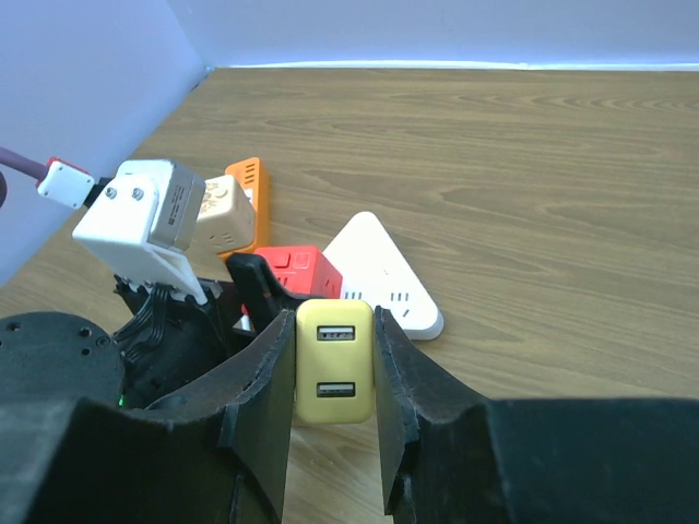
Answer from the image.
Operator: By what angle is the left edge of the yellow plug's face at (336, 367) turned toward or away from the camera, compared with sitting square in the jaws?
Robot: 7 deg toward.
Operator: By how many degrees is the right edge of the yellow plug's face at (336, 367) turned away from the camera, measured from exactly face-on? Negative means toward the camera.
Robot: 4
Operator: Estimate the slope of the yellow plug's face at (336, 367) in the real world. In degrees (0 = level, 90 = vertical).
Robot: 36 deg.
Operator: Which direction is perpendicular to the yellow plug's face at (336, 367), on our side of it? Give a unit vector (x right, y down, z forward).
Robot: x=0.10, y=-0.15, z=-0.98
